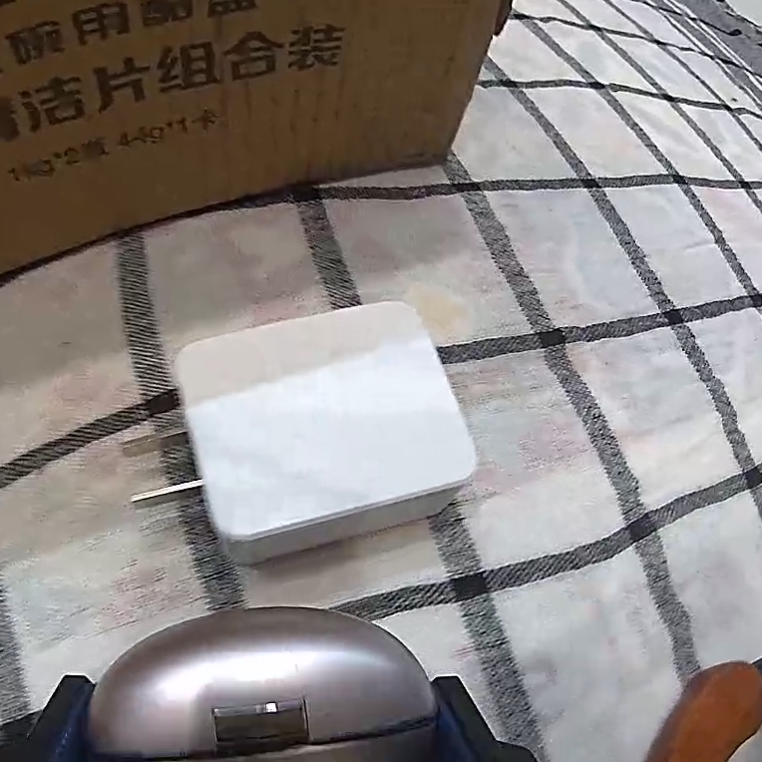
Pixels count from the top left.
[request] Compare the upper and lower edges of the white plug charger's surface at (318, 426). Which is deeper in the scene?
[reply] the upper edge
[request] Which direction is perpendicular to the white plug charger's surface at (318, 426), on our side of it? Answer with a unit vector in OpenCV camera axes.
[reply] (0.18, -0.47, -0.87)
